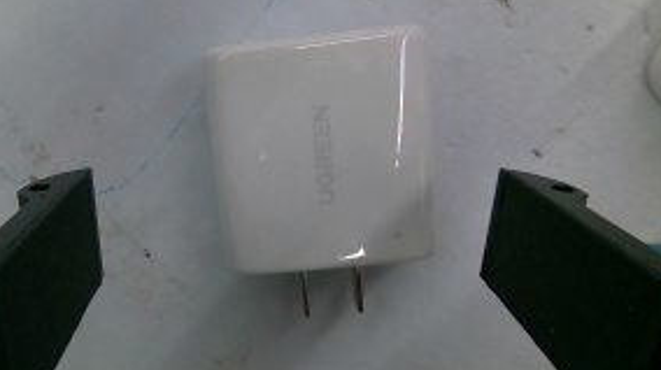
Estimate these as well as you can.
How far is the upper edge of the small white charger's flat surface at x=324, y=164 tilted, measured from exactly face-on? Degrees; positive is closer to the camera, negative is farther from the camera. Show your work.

Normal (right, down, forward): [0.10, 0.14, -0.99]
Result: 5

